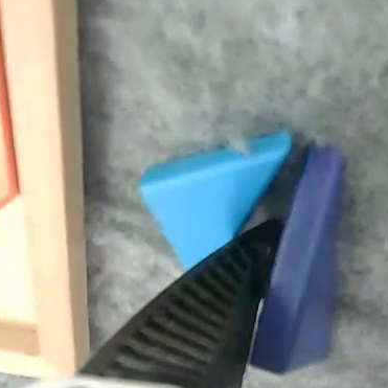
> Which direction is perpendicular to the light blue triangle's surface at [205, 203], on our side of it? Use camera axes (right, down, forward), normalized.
[-0.23, 0.53, -0.81]
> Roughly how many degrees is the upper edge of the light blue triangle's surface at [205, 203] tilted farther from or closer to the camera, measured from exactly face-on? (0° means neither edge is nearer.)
closer to the camera by 34°
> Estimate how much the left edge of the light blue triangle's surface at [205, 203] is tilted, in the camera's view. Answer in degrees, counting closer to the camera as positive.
-15
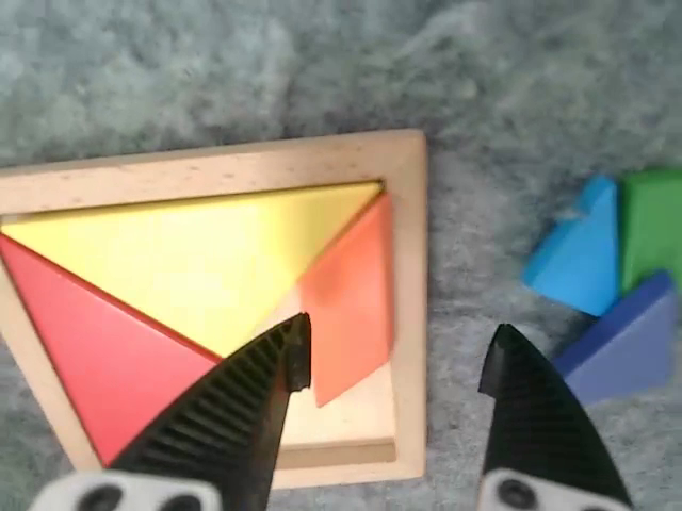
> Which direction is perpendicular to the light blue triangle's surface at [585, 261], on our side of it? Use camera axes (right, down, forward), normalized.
[0.07, 0.45, -0.89]
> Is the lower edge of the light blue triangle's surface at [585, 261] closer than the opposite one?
no
